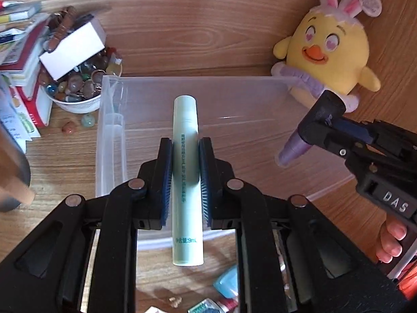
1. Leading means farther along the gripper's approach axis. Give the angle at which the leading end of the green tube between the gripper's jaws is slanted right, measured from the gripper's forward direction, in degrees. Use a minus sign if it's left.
0
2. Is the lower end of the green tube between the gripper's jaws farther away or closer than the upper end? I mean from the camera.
closer
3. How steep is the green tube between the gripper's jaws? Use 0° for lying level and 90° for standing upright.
6°
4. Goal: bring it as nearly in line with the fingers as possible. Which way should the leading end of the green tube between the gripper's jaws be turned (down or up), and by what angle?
turn it down by 35°
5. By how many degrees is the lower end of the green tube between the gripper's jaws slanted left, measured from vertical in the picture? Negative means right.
0
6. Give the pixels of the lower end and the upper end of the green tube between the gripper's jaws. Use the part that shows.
(186, 265) and (186, 95)
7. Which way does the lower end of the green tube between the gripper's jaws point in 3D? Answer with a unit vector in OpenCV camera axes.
(0.06, 0.93, -0.37)
